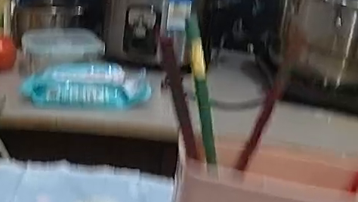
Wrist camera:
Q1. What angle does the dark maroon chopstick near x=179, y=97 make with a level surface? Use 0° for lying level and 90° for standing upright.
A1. 67 deg

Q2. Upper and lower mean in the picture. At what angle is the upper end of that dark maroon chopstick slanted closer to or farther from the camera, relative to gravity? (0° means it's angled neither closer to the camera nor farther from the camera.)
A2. 16 deg closer

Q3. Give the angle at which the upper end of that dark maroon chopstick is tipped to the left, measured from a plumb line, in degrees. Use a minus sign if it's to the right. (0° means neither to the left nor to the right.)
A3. 18

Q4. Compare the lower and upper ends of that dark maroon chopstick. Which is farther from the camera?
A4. lower

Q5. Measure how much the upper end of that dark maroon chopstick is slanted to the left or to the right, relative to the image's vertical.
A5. 13 deg left

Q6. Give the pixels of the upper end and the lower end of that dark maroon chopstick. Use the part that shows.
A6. x=163, y=34 and x=193, y=161

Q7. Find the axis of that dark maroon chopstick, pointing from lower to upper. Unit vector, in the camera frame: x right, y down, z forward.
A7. x=-0.19, y=-0.83, z=-0.53

